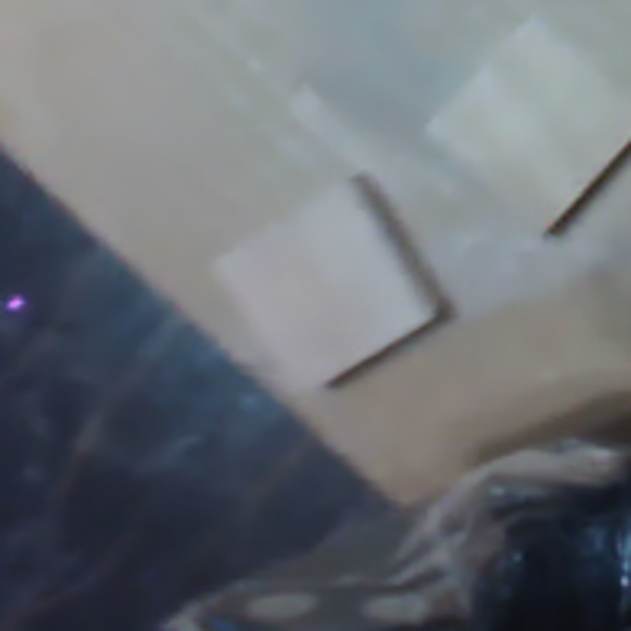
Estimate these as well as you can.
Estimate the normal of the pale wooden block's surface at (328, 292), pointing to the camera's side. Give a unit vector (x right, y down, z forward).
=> (-0.12, 0.16, -0.98)
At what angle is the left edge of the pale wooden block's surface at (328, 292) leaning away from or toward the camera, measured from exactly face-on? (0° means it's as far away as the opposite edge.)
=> away by 6°
